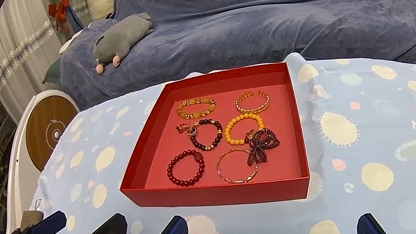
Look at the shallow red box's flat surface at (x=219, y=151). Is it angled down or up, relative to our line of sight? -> up
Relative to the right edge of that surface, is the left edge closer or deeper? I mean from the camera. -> deeper
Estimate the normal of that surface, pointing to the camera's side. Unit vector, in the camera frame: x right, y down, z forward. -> [-0.32, -0.72, -0.61]
